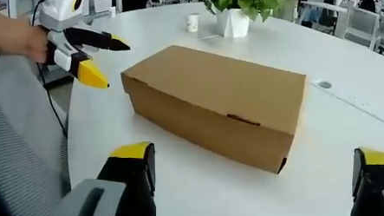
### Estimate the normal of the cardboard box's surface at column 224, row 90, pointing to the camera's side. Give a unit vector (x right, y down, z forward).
(-0.10, -0.76, -0.64)

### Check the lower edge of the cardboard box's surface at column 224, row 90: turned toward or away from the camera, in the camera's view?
Toward

